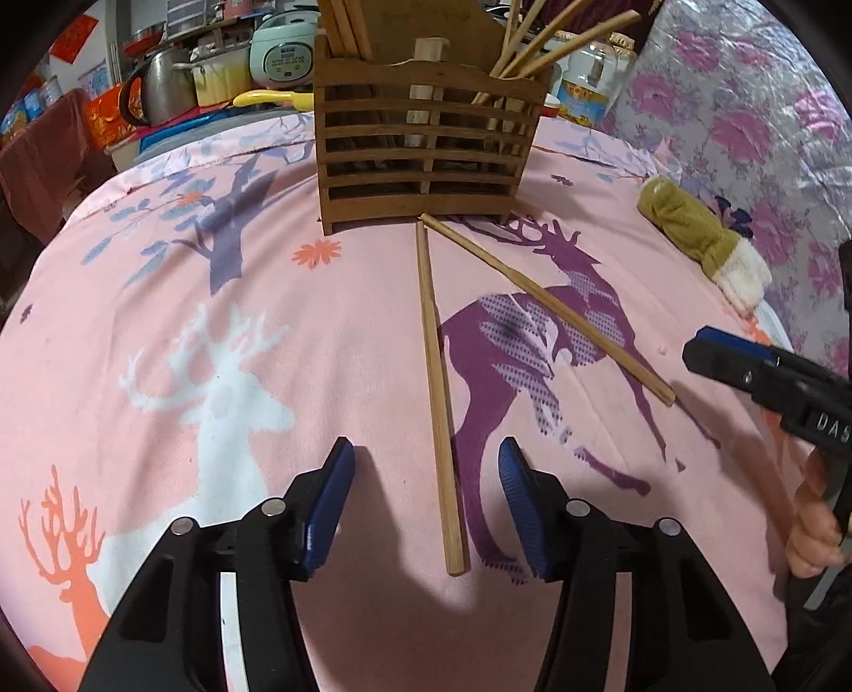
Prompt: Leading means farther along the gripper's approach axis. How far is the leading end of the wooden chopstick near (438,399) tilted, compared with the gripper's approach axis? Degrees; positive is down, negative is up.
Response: -42

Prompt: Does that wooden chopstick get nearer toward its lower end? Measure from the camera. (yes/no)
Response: Yes

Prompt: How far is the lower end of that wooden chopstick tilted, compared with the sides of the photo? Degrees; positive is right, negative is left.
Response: 6

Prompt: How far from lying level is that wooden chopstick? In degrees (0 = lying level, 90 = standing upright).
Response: 0 degrees

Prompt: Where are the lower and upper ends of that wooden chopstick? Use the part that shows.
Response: (456,576) and (419,222)

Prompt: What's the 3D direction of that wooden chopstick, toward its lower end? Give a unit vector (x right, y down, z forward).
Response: [0.08, 0.82, -0.57]

